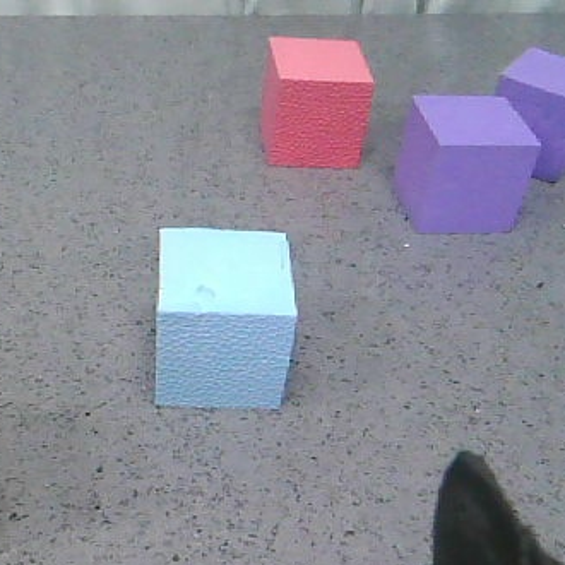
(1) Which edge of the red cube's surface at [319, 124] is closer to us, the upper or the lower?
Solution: the upper edge
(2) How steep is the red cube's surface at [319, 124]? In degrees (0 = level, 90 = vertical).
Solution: 89 degrees
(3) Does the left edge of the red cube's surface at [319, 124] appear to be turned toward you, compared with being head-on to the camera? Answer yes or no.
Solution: yes
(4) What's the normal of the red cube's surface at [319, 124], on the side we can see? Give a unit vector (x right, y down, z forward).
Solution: [0.09, 0.63, -0.77]
